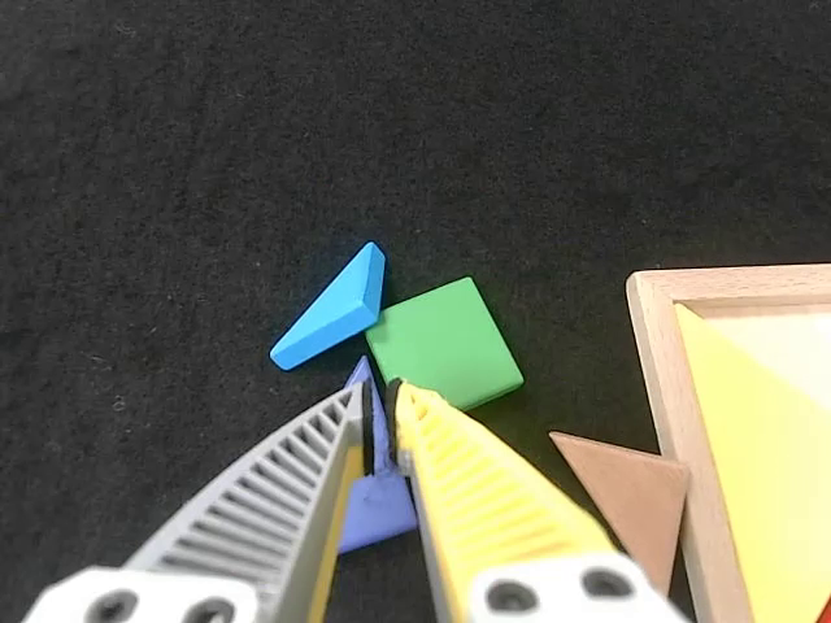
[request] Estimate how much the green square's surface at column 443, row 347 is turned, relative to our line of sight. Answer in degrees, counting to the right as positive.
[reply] 4
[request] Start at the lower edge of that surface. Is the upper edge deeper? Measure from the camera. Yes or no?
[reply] Yes.
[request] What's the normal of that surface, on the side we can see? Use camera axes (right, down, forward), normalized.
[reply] x=0.02, y=-0.37, z=-0.93
